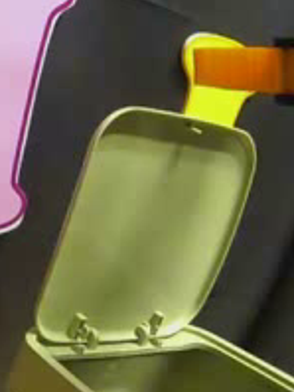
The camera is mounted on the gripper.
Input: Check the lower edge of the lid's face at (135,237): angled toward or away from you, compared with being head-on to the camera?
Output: Away from me
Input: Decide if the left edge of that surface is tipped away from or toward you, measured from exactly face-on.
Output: Toward me
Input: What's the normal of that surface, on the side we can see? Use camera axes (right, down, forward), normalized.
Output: (0.65, 0.26, -0.71)
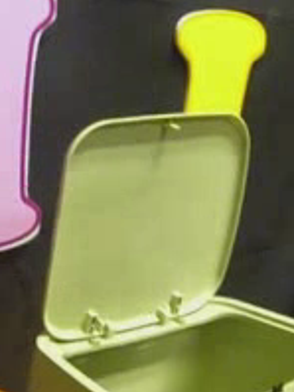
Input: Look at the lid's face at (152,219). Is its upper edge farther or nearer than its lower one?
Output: Nearer
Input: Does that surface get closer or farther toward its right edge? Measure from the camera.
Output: Farther
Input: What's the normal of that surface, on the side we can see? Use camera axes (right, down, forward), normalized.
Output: (0.59, 0.22, -0.78)
